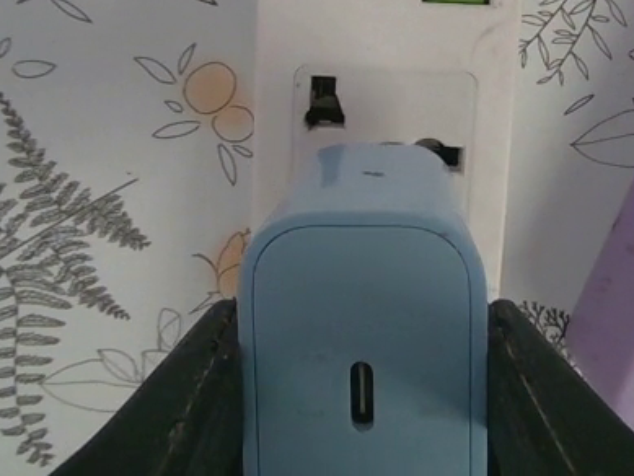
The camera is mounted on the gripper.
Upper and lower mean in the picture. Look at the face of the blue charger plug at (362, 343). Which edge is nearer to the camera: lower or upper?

upper

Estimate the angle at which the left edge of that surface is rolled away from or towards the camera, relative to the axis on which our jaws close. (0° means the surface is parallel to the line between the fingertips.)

0°

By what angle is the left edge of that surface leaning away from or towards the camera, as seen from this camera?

0°

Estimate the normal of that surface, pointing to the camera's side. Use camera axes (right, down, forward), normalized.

(-0.06, 0.33, -0.94)

